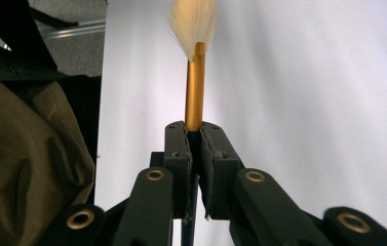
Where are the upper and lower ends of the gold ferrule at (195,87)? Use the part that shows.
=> (198,42) and (193,130)
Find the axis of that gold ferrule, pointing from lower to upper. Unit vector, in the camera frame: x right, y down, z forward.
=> x=0.06, y=-0.99, z=-0.16
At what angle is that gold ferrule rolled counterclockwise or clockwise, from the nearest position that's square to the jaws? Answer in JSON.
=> {"direction": "clockwise", "degrees": 2}
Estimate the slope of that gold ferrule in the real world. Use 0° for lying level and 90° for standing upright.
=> 33 degrees
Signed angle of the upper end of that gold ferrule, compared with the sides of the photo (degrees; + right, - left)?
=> 3
